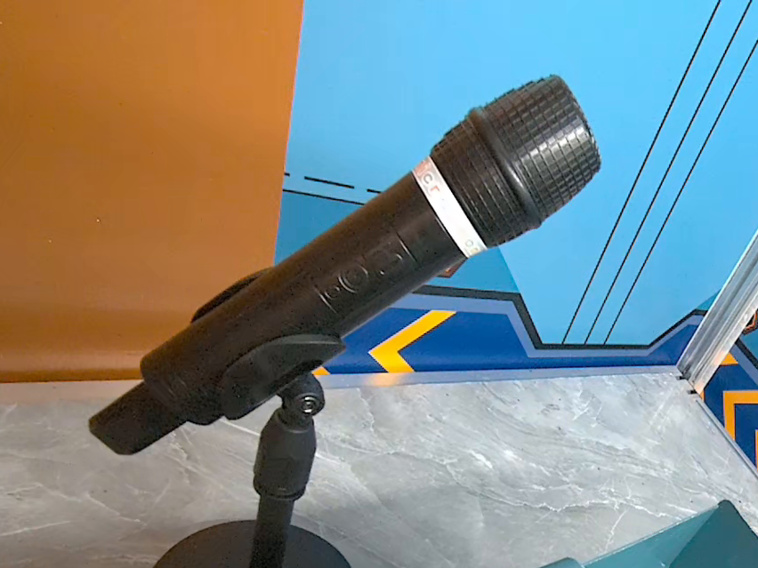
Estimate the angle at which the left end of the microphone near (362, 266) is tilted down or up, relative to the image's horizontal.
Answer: 35° down
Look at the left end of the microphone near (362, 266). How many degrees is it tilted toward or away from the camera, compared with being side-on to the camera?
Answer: 15° away
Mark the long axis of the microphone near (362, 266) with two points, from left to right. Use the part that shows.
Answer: (107, 446) and (582, 112)
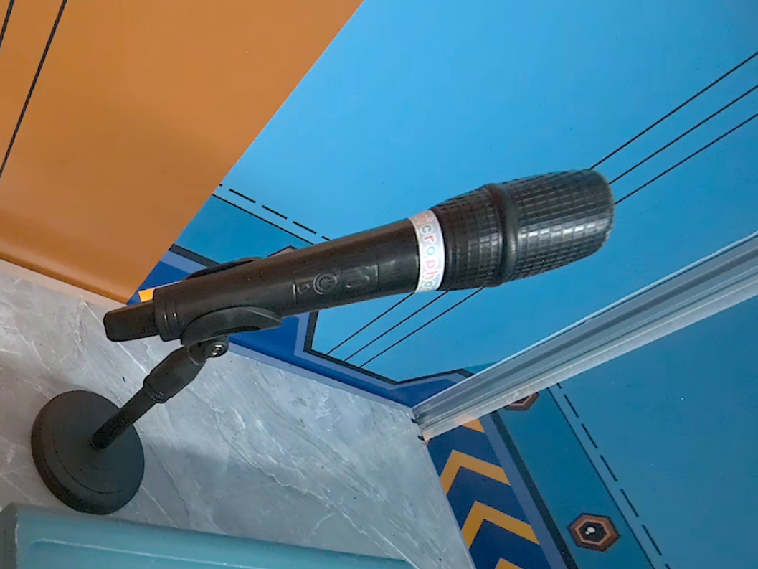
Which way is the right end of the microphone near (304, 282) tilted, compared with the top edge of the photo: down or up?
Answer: up
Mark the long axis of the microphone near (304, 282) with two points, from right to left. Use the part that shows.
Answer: (614, 206) and (104, 330)
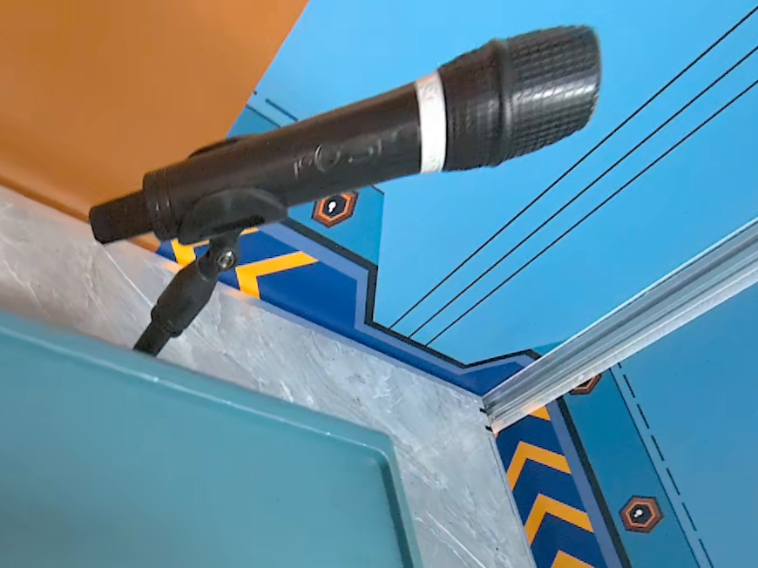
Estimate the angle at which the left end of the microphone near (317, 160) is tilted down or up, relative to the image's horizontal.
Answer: 17° down
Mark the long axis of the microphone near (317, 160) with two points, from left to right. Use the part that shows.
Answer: (92, 230) and (600, 72)
